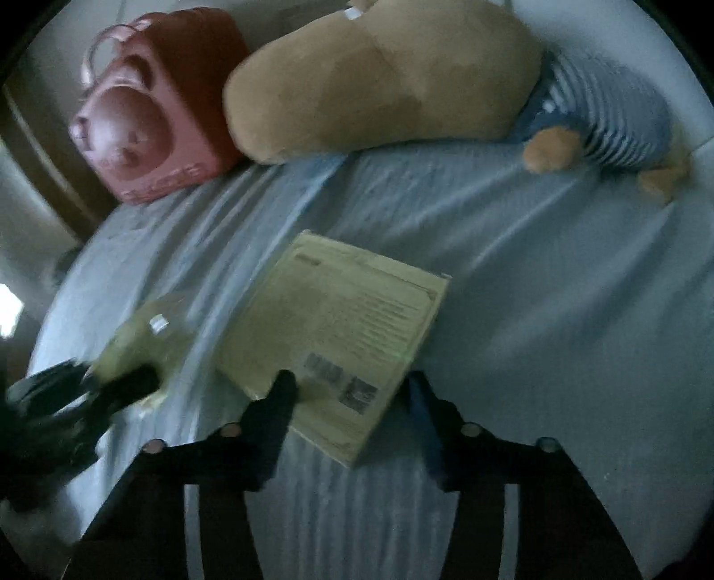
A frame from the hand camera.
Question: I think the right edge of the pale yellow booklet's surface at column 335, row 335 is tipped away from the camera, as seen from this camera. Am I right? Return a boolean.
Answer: False

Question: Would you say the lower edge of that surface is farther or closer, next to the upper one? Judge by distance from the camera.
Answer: Closer

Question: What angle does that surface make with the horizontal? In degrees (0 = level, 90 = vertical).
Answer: 5 deg

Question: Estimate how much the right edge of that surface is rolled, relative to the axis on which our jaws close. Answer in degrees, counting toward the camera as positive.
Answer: 17

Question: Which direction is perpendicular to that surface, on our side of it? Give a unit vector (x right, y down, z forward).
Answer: (-0.27, -0.45, -0.85)

